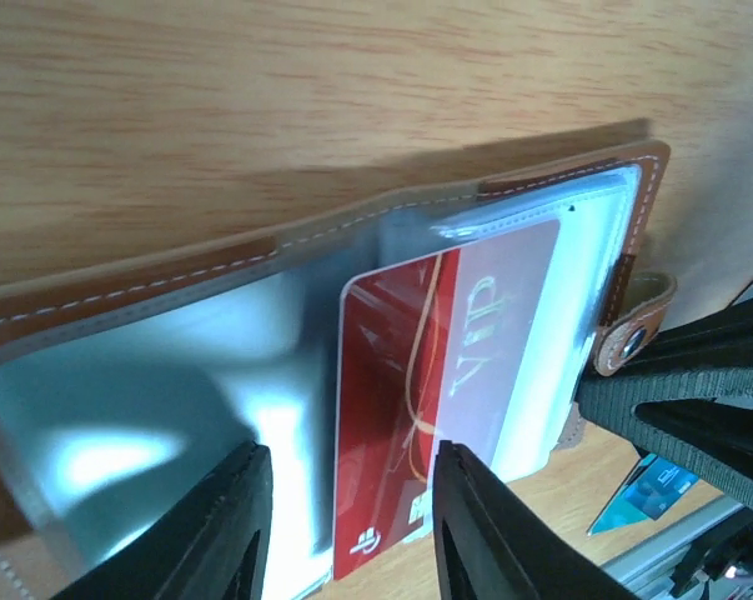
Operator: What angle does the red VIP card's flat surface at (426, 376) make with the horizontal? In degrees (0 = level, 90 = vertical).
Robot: 2 deg
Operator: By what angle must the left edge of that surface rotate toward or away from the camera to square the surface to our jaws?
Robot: turn it away from the camera by 29 deg
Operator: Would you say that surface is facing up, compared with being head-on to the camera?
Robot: no
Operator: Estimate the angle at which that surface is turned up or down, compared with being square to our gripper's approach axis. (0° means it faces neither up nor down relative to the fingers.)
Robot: down by 3 deg
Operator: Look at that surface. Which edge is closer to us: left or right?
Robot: left
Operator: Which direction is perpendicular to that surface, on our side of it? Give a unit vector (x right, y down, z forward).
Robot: [0.51, 0.43, -0.74]
